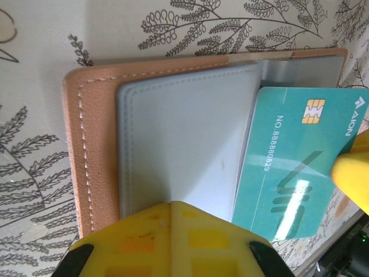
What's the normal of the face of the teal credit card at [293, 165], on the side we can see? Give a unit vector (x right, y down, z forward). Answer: [0.21, 0.44, -0.87]
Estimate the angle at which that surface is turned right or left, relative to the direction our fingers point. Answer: right by 9°
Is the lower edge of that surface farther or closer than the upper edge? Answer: farther
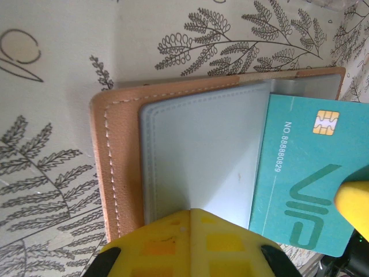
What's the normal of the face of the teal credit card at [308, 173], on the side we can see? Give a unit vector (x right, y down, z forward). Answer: [-0.31, 0.32, -0.89]
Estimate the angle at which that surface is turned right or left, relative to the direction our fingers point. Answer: left by 17°
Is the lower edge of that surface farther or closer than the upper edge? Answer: farther
